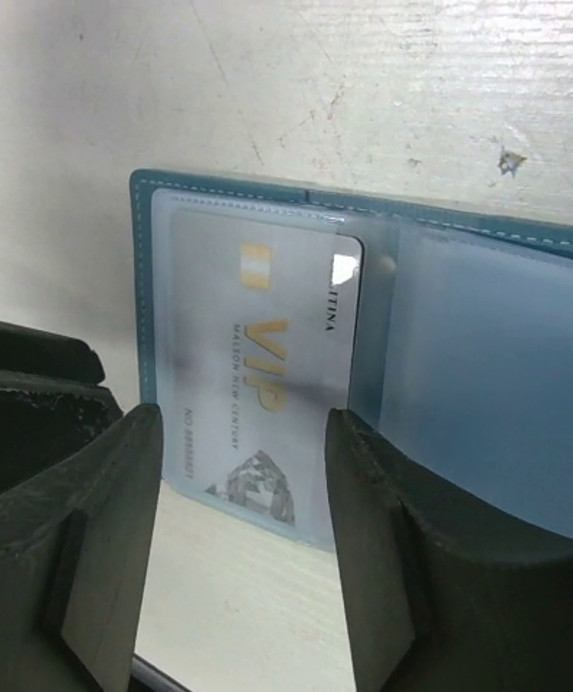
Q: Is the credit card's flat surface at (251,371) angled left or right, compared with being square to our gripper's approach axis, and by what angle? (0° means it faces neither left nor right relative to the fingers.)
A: Left by 38 degrees.
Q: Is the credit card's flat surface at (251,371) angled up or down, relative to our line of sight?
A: Down.
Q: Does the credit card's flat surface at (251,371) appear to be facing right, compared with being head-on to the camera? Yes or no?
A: No.
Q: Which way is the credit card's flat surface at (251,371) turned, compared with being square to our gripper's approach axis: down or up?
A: Up.
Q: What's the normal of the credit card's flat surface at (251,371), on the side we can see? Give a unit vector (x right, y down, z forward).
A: (-0.52, 0.30, -0.80)
